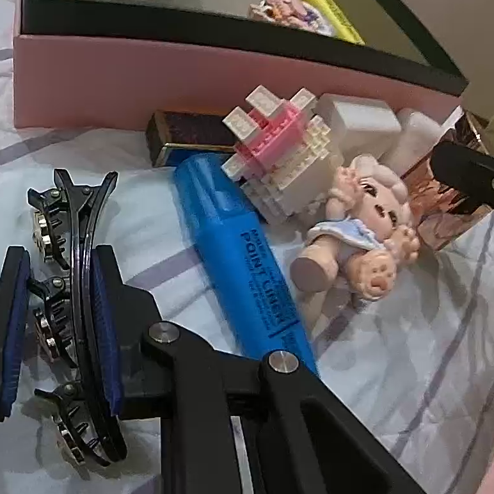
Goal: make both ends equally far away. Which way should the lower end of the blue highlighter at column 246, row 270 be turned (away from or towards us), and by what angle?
turn it away from us by 7 degrees
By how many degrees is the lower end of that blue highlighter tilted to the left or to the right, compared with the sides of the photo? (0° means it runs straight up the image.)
to the right by 25 degrees
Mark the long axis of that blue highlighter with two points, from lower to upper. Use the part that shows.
column 294, row 386 and column 189, row 157
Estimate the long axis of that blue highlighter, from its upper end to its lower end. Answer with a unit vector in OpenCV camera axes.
x=0.46, y=0.88, z=-0.16
